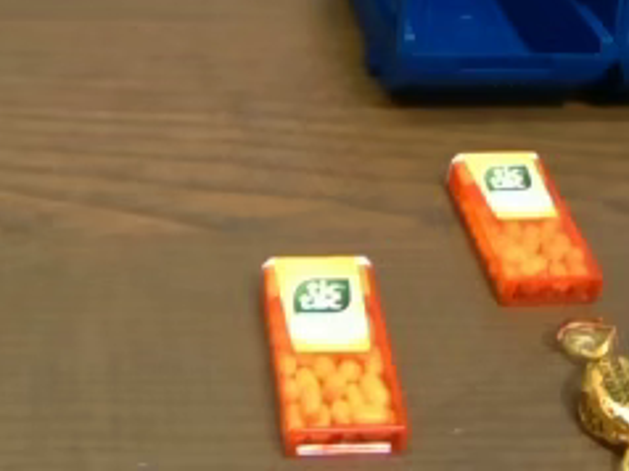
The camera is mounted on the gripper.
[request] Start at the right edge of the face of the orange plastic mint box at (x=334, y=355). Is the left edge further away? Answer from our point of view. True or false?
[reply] false
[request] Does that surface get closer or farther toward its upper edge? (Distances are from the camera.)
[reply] farther
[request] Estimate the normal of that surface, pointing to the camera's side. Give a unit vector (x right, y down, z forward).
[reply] [0.11, -0.64, -0.76]
